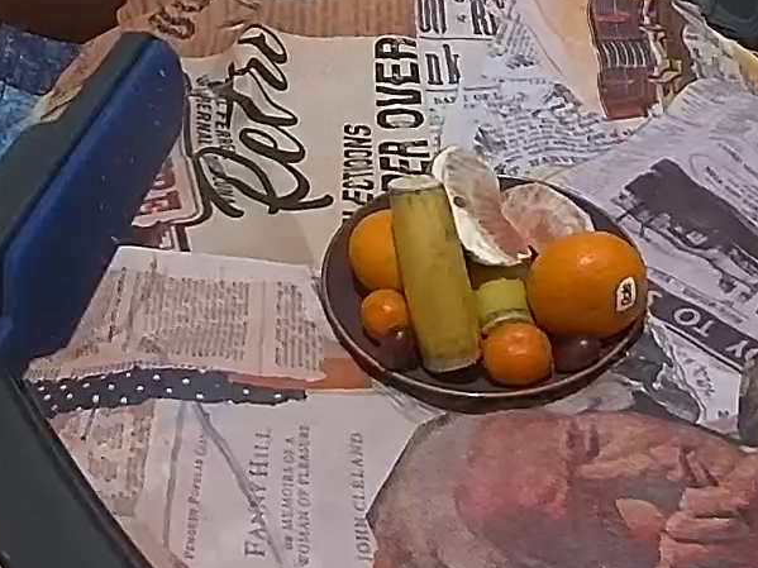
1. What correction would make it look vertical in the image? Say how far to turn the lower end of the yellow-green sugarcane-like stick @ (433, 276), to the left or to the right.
Turn it 12° left.
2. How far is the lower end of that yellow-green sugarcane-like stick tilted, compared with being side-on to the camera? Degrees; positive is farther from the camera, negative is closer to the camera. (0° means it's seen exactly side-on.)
2
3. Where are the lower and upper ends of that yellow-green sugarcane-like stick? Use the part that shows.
(455, 374) and (413, 176)
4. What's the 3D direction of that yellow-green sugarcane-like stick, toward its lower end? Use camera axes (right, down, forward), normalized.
x=0.16, y=0.99, z=0.03
